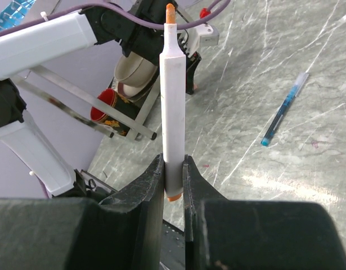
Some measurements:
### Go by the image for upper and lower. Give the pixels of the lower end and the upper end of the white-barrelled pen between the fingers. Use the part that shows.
(x=174, y=201) and (x=171, y=4)

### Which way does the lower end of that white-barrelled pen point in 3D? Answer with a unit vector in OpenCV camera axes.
[0.02, 0.90, 0.44]

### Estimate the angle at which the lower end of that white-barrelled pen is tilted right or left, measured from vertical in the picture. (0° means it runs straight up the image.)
Right by 1 degree.

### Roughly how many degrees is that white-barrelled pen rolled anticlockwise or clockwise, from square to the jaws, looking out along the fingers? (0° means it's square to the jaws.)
0 degrees.

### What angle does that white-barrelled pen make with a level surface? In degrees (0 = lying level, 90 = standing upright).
40 degrees.

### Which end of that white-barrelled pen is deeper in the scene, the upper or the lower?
The lower end.

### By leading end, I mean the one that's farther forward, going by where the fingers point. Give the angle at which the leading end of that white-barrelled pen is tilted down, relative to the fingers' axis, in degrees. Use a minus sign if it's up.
-66

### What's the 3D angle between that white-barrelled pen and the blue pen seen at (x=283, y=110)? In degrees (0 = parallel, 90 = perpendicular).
40 degrees.

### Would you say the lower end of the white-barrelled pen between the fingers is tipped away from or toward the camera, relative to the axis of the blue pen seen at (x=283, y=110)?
Away from the camera.

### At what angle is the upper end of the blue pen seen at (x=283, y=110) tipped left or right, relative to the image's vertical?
Right by 30 degrees.

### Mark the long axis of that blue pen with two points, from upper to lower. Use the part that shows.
(x=305, y=72) and (x=263, y=145)

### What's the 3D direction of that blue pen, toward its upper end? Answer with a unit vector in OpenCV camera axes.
[0.51, -0.86, 0.00]

